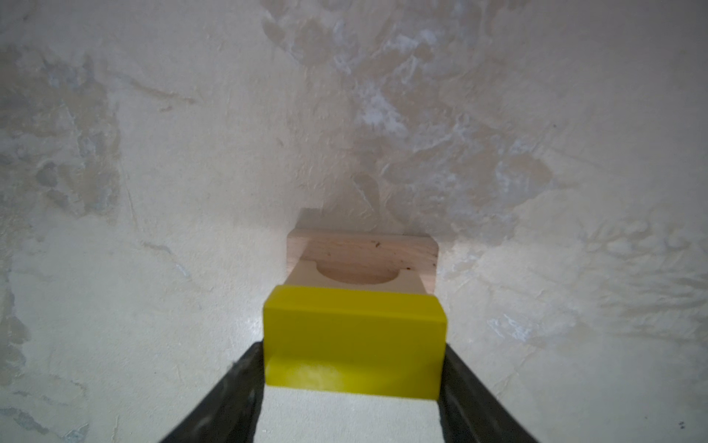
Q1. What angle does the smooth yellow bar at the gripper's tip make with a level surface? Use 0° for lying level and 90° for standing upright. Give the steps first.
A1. Ends: left (258, 337); right (449, 350)
Axis, right to left (right, down, forward): (-1.00, -0.04, 0.04)
Up: (-0.05, 0.22, -0.97)
Result: 0 deg

